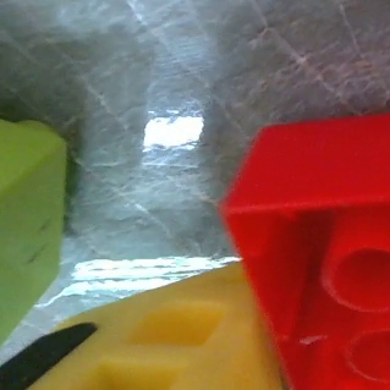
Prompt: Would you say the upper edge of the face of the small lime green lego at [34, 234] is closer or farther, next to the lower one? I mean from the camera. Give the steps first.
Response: Normal (right, down, forward): x=0.94, y=0.29, z=-0.17
Result: Closer

